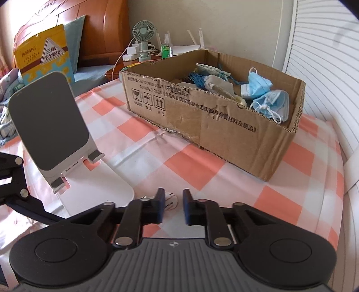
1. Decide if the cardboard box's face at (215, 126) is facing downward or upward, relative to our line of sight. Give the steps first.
Normal (right, down, forward): x=-0.63, y=0.54, z=-0.56
Result: down
